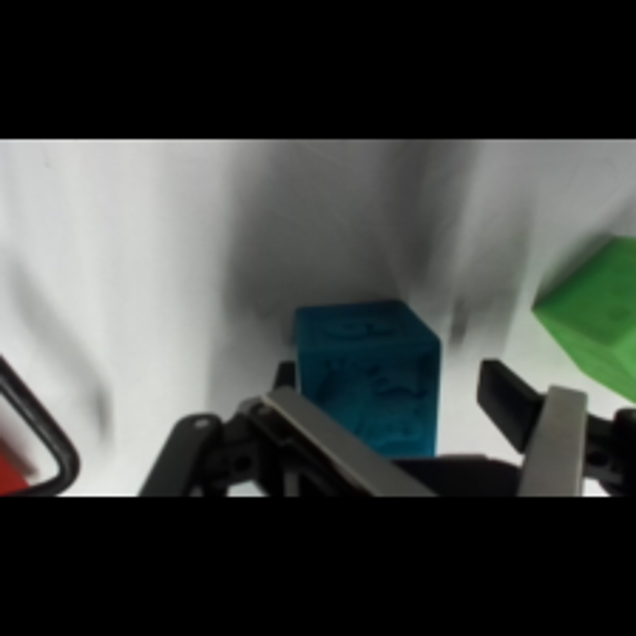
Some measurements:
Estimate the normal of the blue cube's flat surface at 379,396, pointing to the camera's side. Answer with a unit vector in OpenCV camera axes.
[0.05, 0.13, -0.99]
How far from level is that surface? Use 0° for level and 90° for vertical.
9°
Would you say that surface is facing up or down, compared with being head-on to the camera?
Down
